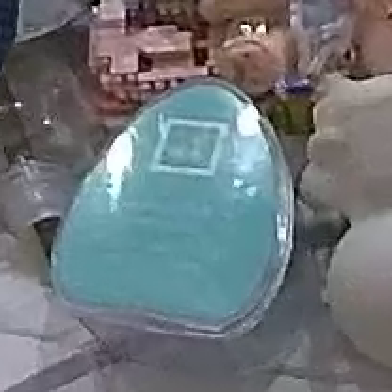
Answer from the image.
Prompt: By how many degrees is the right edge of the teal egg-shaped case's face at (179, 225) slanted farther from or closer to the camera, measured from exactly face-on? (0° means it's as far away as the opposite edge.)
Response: Closer by 14°.

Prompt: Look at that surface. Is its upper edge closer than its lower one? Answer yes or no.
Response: No.

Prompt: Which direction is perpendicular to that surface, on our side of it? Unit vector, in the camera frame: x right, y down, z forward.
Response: x=-0.19, y=-0.63, z=-0.75

